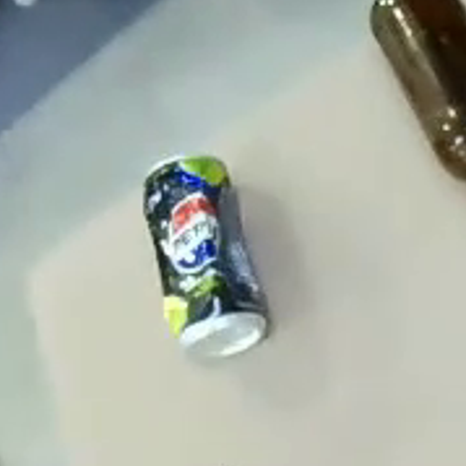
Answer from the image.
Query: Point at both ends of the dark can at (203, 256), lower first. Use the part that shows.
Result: (226, 356) and (181, 155)
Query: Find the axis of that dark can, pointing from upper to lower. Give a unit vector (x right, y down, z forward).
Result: x=0.21, y=0.87, z=-0.45
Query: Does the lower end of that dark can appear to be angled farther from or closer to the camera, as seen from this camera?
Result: Closer to the camera.
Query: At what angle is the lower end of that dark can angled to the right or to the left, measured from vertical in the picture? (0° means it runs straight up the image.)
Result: 13° to the right.
